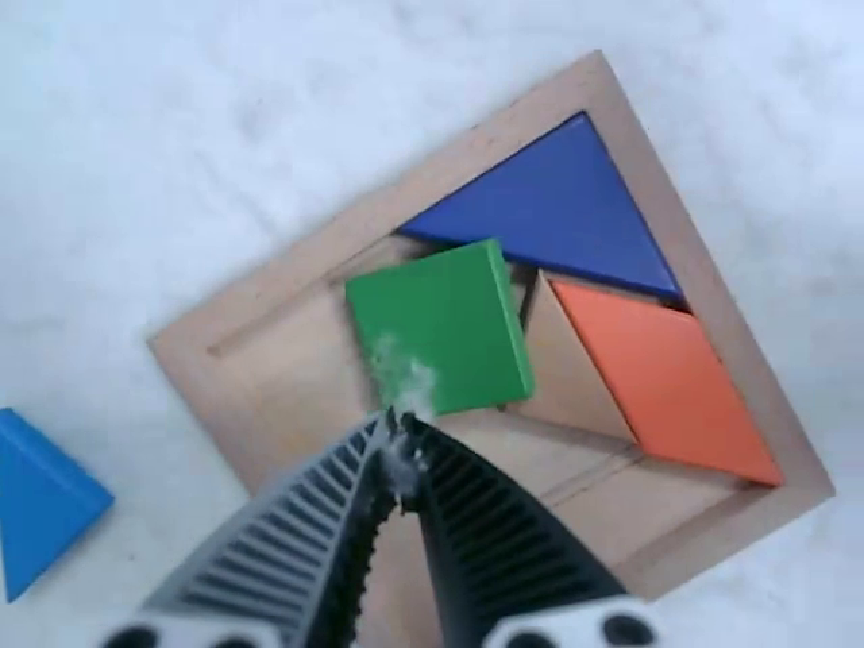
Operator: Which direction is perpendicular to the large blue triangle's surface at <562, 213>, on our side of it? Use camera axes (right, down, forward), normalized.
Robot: x=0.01, y=0.12, z=-0.99
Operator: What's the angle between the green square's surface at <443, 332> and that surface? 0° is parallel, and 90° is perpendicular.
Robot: 11 degrees
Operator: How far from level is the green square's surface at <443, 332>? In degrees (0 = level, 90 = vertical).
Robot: 11 degrees
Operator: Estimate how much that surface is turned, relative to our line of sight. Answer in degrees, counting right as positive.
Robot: -9
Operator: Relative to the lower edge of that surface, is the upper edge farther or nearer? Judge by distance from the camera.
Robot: nearer
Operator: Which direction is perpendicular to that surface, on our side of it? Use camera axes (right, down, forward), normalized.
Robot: x=-0.18, y=0.14, z=-0.97
